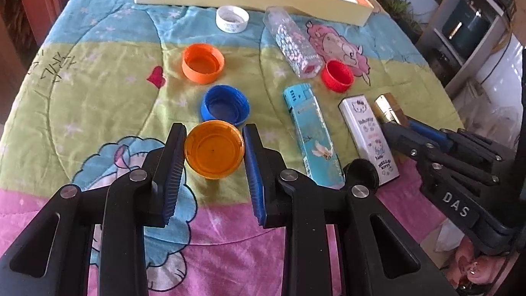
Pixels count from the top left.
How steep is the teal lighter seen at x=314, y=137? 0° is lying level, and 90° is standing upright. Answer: 0 degrees
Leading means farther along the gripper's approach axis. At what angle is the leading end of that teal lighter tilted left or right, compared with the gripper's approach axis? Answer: left by 4 degrees
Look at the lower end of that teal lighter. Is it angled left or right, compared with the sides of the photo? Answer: right
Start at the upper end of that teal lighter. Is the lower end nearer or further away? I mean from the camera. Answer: nearer
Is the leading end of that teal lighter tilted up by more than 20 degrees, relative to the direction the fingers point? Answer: yes
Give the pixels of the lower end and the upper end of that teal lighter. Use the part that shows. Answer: x=328, y=192 and x=296, y=83
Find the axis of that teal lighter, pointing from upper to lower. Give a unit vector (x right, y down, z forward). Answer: [0.18, 0.91, -0.37]
